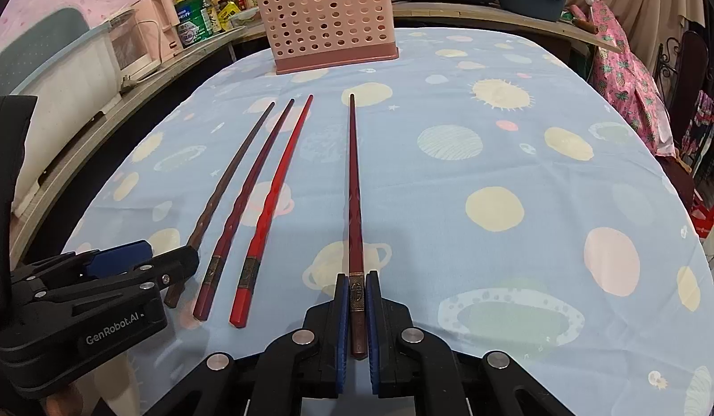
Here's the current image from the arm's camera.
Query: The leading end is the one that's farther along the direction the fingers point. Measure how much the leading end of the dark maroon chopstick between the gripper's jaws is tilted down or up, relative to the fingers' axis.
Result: Up by 32°.
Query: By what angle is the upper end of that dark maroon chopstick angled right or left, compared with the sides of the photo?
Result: Left by 2°.
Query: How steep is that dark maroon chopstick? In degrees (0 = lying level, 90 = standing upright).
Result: 2°.
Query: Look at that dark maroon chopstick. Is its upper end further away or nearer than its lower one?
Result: Further away.
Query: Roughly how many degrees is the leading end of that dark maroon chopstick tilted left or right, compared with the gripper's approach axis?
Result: Left by 2°.
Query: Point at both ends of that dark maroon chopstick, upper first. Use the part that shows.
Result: (351,94) and (359,359)
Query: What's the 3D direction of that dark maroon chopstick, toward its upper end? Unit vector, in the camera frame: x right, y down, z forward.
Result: x=-0.03, y=-0.71, z=0.70
